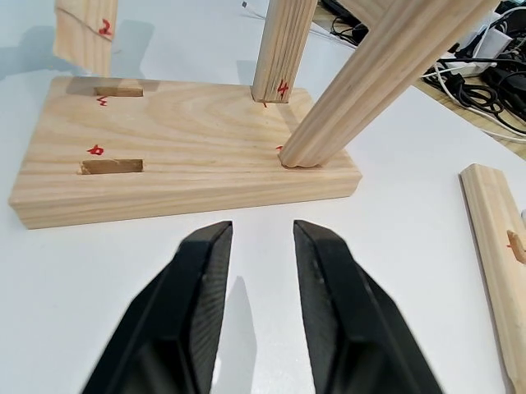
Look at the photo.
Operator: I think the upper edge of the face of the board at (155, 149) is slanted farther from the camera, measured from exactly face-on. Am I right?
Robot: yes
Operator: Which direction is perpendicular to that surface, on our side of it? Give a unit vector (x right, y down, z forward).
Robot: x=0.20, y=-0.62, z=-0.76
